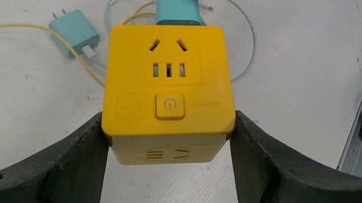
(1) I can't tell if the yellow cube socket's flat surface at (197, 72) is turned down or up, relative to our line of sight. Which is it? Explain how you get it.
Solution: Normal (right, down, forward): (0.08, -0.34, -0.94)
Result: up
